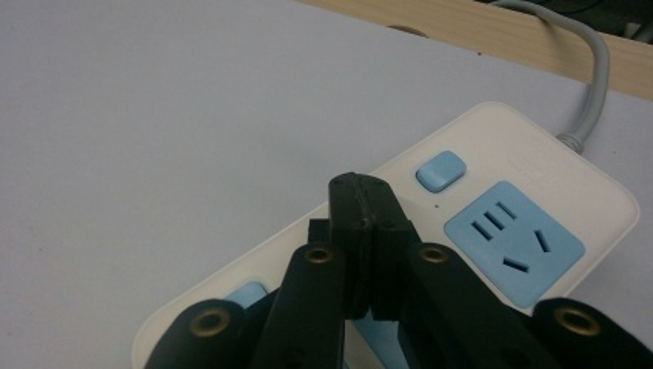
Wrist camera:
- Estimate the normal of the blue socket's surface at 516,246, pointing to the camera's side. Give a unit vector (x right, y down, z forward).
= (0.00, -0.52, -0.86)
